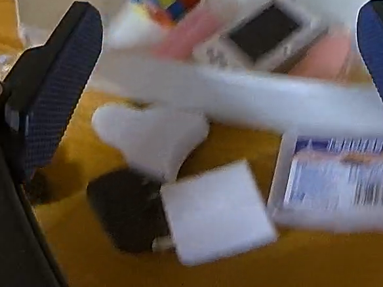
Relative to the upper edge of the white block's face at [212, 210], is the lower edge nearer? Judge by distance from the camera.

Yes

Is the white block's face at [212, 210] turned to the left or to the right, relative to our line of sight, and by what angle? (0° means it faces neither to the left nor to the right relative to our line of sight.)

Left by 14 degrees

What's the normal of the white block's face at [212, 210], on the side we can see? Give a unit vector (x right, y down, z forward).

x=-0.28, y=-0.38, z=-0.88

